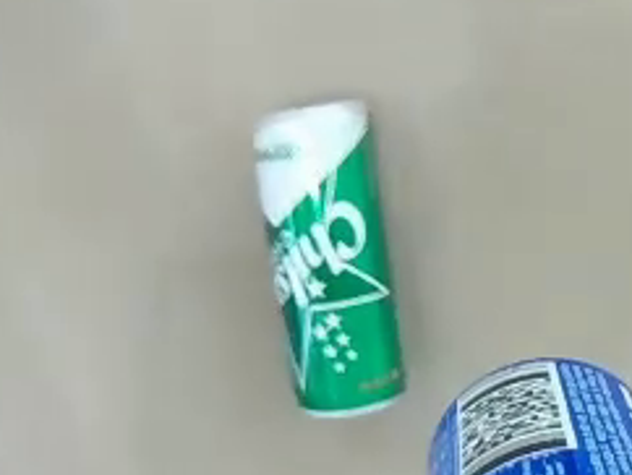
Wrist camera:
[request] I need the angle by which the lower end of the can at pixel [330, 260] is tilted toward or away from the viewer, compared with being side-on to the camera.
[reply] Away from the viewer by 8 degrees
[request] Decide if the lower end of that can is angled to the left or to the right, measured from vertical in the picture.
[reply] To the right
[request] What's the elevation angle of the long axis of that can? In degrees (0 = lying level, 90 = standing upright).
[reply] 2 degrees
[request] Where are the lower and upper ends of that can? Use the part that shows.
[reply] [356, 414] and [307, 106]
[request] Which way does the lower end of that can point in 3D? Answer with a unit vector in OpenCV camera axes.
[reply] x=0.16, y=0.98, z=0.10
